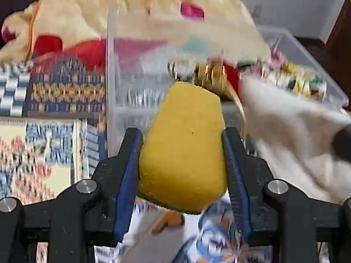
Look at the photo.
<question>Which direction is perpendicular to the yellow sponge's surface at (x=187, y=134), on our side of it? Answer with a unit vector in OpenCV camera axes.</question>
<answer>(0.13, -0.71, -0.69)</answer>
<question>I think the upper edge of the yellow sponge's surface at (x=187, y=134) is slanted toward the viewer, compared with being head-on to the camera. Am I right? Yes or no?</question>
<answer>No.</answer>
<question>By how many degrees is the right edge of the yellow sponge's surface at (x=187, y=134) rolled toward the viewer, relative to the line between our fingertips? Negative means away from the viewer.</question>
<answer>-8</answer>
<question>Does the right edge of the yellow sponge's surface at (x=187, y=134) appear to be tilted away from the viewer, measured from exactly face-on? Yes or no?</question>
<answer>Yes.</answer>
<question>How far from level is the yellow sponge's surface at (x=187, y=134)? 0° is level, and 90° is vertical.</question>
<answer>6°.</answer>
